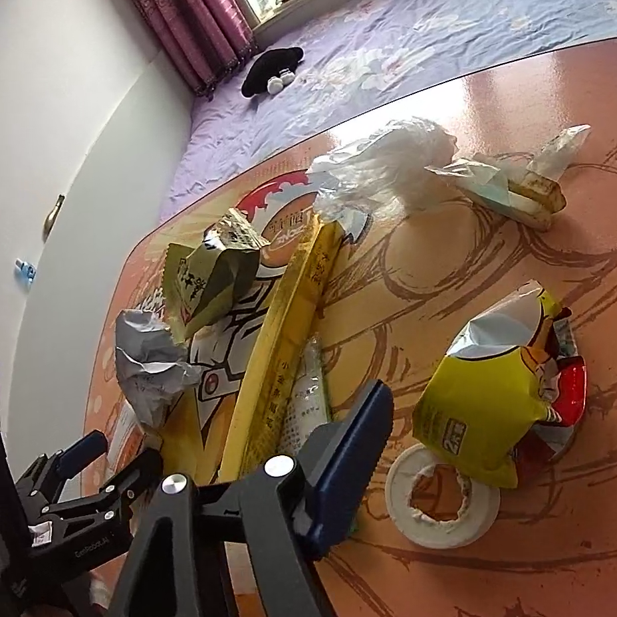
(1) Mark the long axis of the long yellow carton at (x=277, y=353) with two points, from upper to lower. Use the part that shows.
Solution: (x=331, y=220) and (x=240, y=489)
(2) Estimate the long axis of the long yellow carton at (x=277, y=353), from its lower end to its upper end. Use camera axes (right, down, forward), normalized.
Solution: (0.33, -0.83, 0.45)
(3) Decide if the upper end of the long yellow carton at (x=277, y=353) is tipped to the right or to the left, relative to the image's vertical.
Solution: to the right
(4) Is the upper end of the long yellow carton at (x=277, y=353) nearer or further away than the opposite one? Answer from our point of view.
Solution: further away
